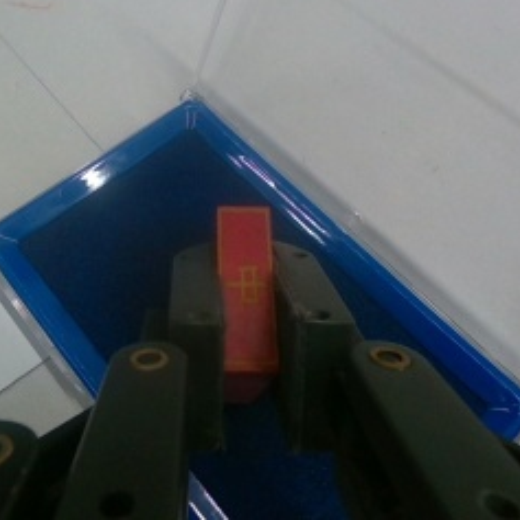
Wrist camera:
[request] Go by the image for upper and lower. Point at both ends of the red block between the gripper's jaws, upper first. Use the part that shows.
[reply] (242, 206) and (253, 402)
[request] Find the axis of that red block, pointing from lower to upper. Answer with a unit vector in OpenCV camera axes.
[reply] x=-0.06, y=-0.91, z=0.42
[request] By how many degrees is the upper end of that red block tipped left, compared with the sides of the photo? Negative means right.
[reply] 3
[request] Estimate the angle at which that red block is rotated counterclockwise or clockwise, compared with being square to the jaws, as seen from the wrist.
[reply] Counterclockwise by 1 deg.
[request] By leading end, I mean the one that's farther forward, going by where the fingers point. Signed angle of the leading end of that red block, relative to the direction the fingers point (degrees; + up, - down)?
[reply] 46
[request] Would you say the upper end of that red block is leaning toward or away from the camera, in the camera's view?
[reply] Away from the camera.
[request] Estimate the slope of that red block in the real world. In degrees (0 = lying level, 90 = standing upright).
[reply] 1 deg.
